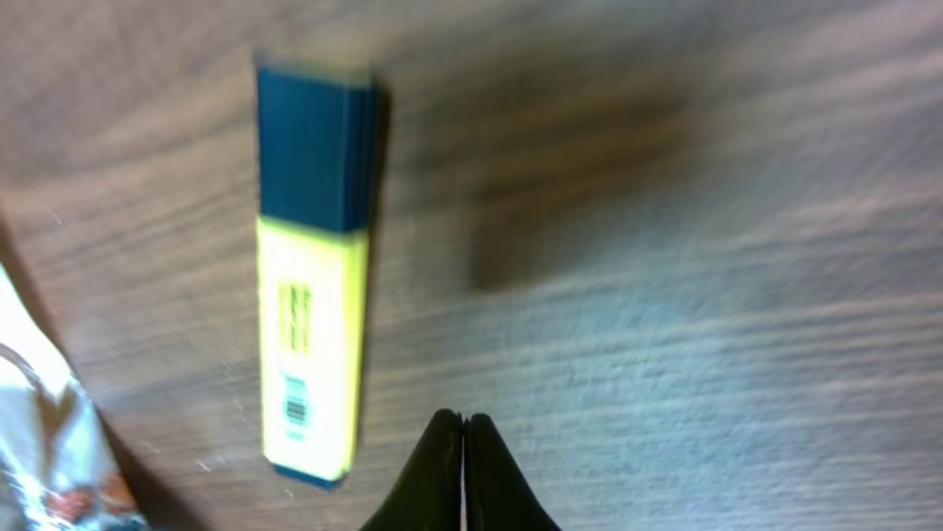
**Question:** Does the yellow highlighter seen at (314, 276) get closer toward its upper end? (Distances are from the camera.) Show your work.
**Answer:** Ends: upper (320, 68); lower (311, 489)
Axis, lower to upper (right, down, forward): x=0.16, y=-0.89, z=-0.43
Result: Yes

